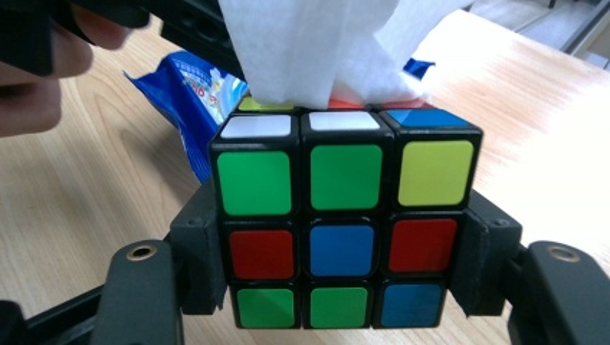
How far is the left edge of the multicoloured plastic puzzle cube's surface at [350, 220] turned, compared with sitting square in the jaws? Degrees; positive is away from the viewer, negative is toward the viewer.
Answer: -1
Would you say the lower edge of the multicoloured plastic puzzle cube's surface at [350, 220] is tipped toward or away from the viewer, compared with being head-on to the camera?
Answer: away
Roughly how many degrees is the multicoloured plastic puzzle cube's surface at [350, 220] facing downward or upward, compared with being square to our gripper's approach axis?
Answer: 2° down
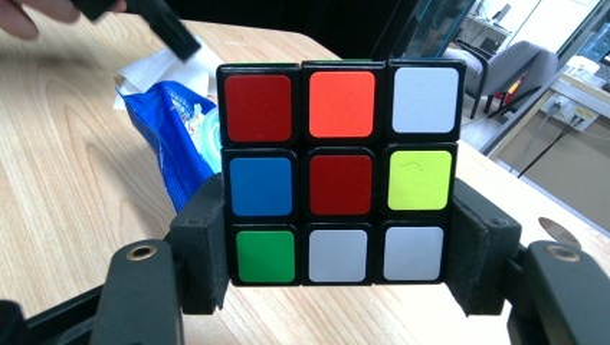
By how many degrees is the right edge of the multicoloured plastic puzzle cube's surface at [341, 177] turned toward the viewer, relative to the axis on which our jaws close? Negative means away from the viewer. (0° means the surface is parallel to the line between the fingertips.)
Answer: 1
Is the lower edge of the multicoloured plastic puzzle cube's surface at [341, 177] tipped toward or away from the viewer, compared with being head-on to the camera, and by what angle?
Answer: 13° away
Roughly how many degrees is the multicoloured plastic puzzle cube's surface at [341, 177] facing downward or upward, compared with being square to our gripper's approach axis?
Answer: 6° up
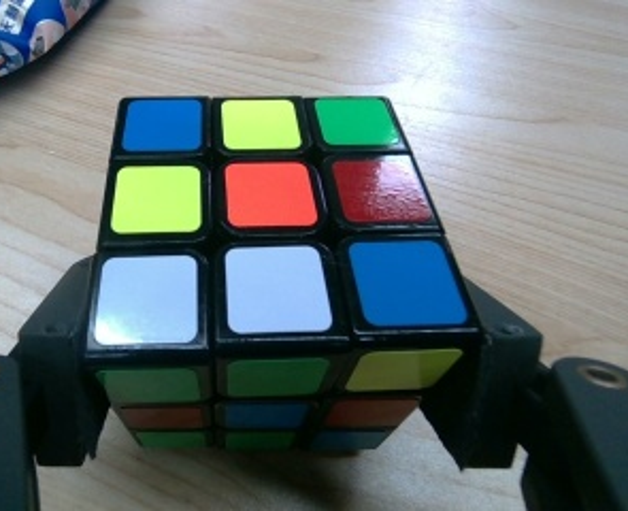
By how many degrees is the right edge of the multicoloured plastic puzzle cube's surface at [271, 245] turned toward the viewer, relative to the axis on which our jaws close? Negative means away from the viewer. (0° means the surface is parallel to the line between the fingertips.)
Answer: 1
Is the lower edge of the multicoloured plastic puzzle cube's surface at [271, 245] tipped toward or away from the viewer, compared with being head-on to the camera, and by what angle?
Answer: 35° toward
